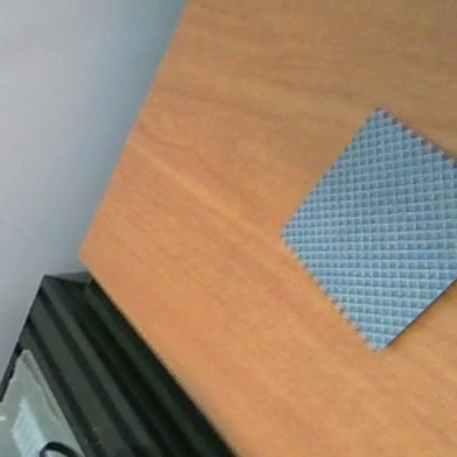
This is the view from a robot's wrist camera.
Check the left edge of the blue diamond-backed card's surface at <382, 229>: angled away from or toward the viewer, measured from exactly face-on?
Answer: away from the viewer
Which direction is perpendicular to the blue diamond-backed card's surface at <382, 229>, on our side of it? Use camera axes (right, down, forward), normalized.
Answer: [-0.76, -0.25, -0.60]
